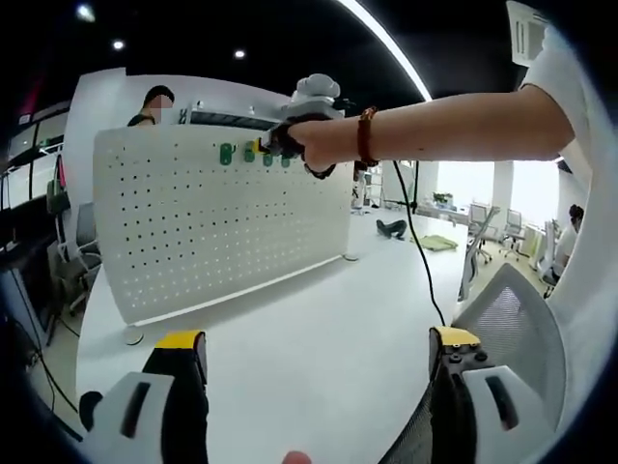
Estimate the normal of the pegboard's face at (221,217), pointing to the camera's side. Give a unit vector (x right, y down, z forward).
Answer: (0.71, 0.21, -0.68)
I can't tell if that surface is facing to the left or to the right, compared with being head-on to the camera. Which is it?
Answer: to the right
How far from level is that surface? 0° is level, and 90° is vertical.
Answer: 90°
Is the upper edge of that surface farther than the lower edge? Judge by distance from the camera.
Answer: no
